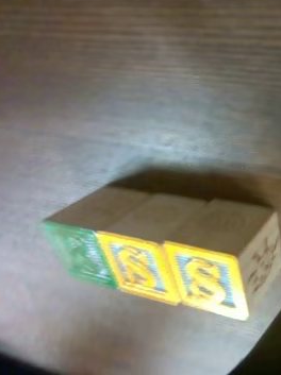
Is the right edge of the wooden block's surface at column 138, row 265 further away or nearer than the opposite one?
nearer
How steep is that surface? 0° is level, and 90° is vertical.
1 deg
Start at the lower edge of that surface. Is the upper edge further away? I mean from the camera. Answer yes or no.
no
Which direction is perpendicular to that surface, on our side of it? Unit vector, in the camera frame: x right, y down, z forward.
x=-0.67, y=0.46, z=-0.59
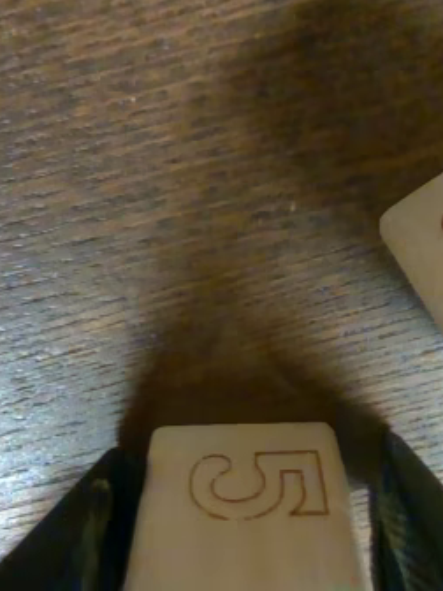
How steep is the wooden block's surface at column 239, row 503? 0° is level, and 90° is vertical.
85 deg
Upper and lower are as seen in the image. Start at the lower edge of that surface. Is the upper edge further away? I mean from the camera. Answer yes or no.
yes
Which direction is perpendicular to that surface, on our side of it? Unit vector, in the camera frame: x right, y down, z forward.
x=-0.04, y=-0.86, z=-0.51
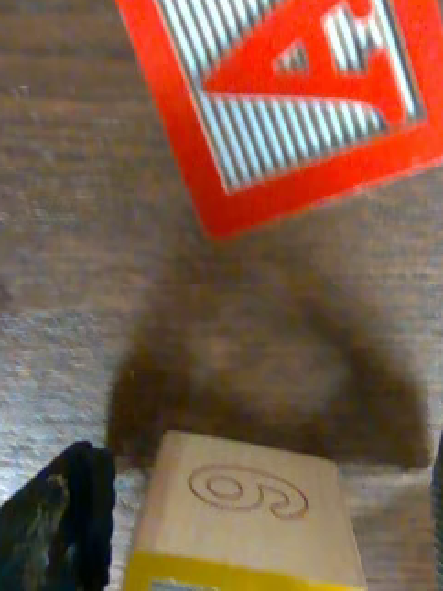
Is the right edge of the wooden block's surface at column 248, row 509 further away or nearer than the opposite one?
further away
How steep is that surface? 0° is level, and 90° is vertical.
87 deg
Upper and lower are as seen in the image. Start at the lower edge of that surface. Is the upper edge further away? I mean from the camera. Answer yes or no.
yes
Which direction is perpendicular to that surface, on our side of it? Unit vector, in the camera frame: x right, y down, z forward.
x=0.17, y=-0.94, z=-0.29
